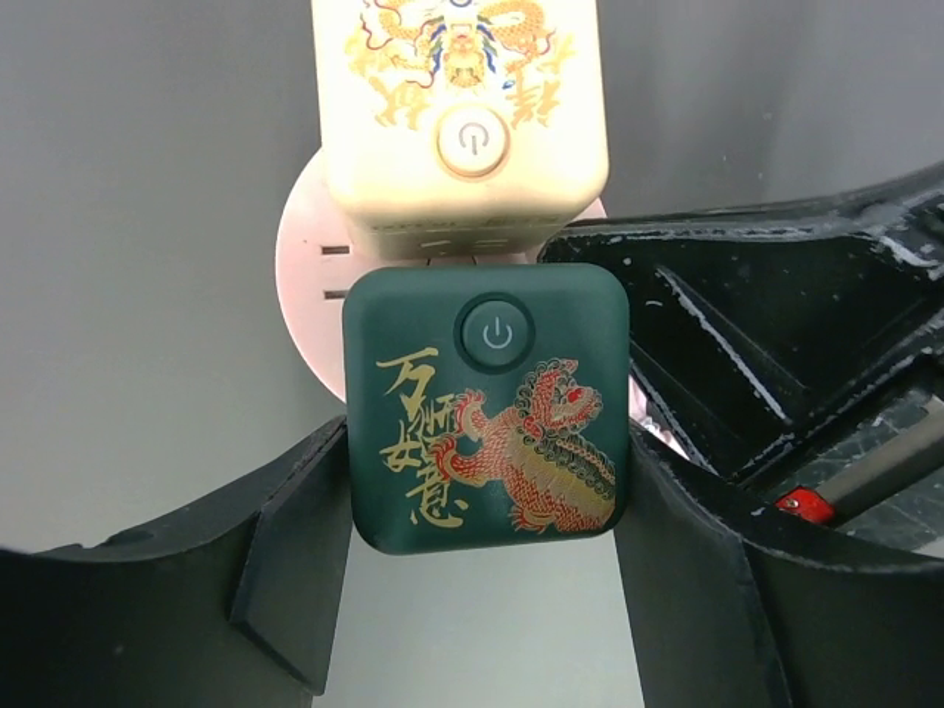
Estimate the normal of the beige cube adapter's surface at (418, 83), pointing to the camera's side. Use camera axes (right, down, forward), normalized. [-0.02, 0.06, -1.00]
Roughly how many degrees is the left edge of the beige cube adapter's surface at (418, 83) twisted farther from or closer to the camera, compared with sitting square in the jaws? closer to the camera by 1°
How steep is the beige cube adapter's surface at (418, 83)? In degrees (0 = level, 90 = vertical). 7°
